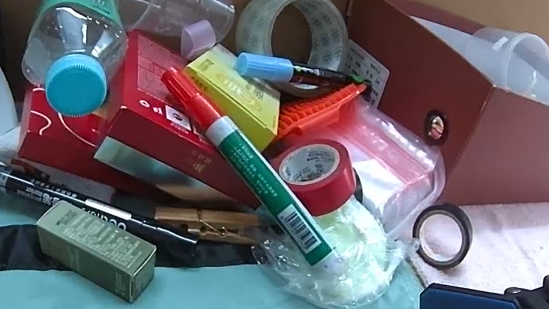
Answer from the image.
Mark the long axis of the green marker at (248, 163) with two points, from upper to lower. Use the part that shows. (166, 71) and (324, 259)
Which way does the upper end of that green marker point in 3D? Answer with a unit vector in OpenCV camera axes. (-0.65, -0.75, 0.17)
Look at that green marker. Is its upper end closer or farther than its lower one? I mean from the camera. Farther.
